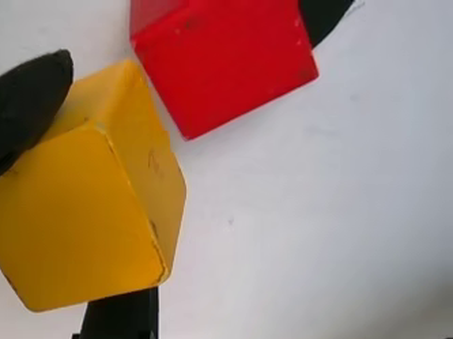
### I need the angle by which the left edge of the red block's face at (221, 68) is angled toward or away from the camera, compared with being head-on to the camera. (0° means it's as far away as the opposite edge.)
Toward by 3°

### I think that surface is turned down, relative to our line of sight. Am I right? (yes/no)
Yes

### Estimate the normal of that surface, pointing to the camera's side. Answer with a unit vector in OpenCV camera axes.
(0.04, 0.63, -0.78)

